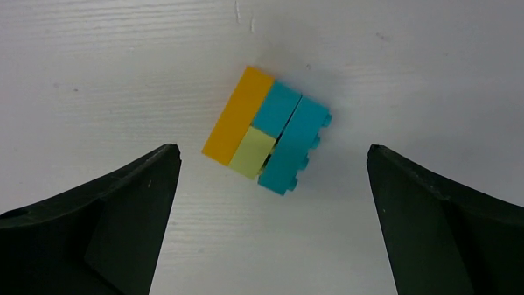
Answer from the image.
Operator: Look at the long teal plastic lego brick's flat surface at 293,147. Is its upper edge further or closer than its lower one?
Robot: closer
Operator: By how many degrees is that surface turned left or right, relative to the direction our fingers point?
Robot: left by 2 degrees
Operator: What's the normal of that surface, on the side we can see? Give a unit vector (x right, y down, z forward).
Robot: (-0.07, 0.26, -0.96)
